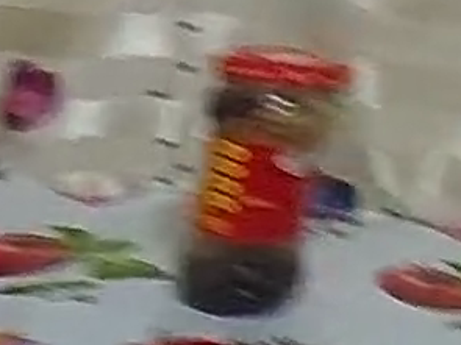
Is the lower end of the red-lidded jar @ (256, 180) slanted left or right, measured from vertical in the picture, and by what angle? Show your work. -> Ends: lower (227, 315); upper (290, 47)
Result: 13 degrees left
